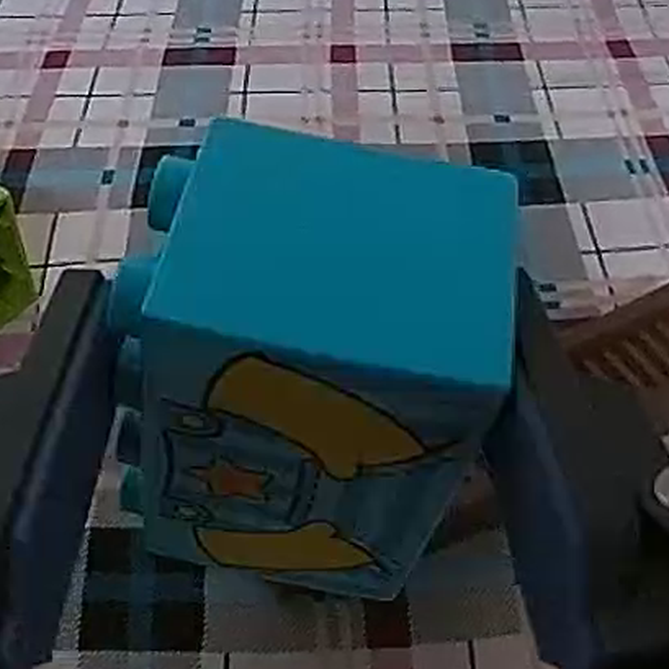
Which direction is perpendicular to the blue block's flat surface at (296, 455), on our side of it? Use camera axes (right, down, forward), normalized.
x=-0.17, y=0.79, z=-0.59
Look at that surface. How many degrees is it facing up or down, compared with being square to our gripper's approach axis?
22° down
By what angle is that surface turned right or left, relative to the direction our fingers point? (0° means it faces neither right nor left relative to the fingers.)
12° left
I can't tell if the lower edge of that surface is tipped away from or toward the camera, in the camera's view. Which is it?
away
